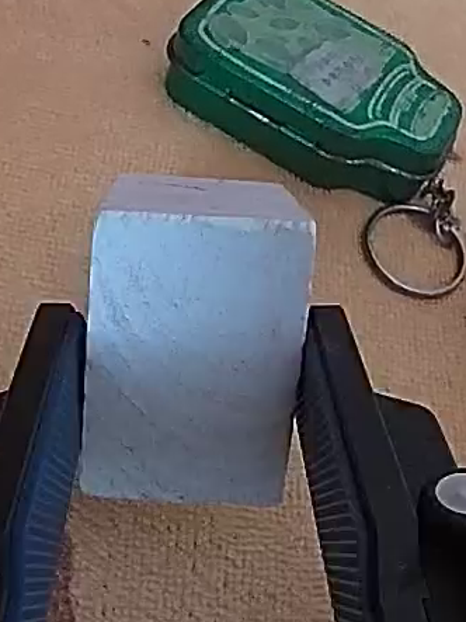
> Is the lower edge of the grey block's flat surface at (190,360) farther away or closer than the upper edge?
Farther away
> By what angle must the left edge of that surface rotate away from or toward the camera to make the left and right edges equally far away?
0°
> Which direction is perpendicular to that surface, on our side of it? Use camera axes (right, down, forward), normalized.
[0.05, 0.31, -0.95]
